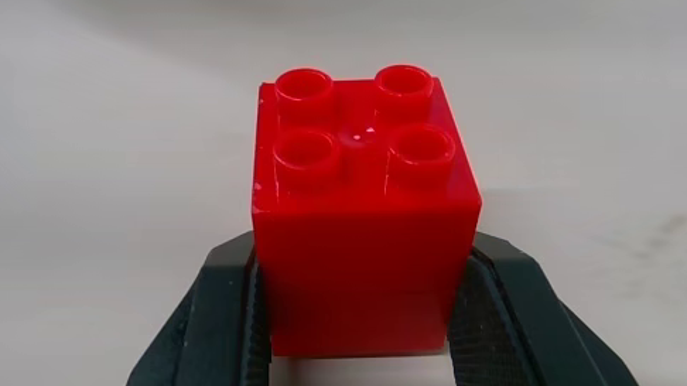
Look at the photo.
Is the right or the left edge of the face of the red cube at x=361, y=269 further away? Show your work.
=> Normal (right, down, forward): x=0.08, y=0.64, z=-0.76
Result: Right.
